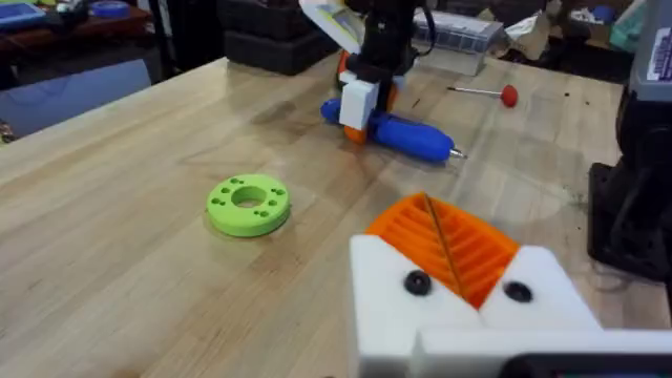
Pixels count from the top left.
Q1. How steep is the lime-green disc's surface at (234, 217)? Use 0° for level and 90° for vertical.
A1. 1°.

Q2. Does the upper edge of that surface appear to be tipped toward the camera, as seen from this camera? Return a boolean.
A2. False

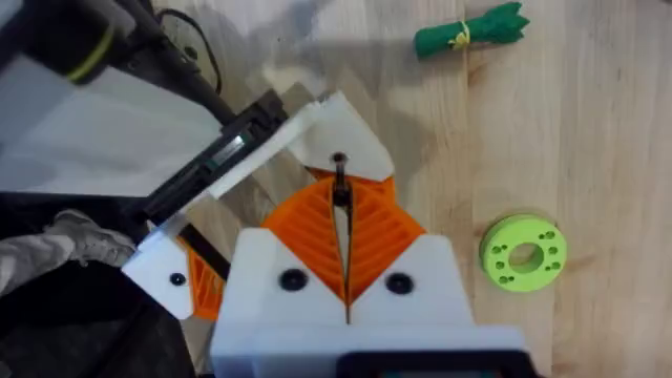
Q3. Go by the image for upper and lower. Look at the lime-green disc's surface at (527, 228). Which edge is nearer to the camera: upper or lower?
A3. The upper edge.

